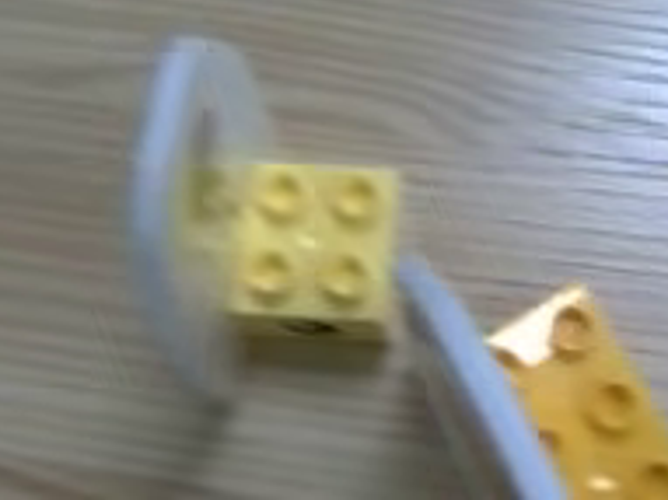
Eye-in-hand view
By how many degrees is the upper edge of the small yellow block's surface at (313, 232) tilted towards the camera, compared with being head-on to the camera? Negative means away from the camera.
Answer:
-12
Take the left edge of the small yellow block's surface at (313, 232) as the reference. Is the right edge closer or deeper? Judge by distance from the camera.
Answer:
Closer.
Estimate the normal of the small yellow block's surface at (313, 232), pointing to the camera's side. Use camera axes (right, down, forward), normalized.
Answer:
[-0.19, -0.19, -0.96]
